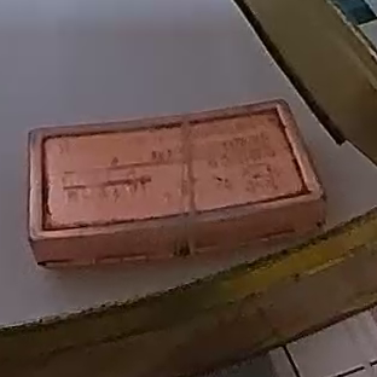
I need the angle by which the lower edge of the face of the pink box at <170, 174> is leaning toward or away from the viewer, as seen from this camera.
38 deg toward

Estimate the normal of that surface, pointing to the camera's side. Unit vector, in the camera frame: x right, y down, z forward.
x=-0.03, y=-0.61, z=-0.80

